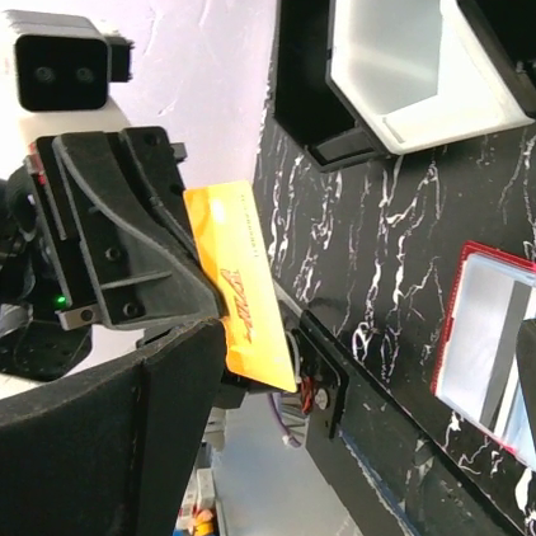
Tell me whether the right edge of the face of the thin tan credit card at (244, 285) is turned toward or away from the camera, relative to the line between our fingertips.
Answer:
toward
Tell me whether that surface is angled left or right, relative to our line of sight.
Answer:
left
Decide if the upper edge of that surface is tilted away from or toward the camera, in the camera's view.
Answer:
toward
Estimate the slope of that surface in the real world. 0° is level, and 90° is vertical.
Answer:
22 degrees
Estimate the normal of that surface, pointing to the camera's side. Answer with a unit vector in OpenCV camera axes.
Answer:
[-0.81, 0.26, -0.52]
